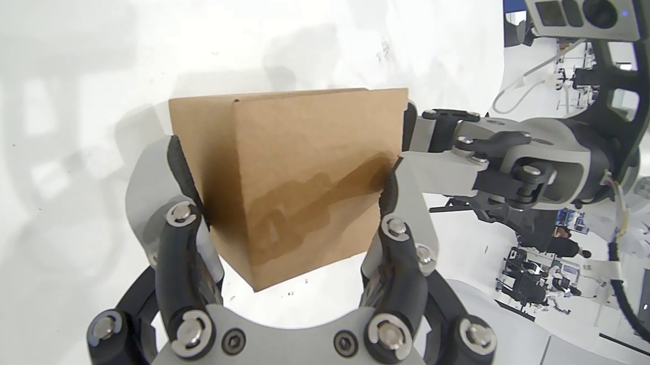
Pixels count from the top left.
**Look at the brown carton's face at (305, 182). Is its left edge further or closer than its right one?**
closer

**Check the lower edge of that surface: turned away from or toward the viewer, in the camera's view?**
away

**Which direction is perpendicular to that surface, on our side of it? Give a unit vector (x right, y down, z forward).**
(0.54, 0.29, -0.79)

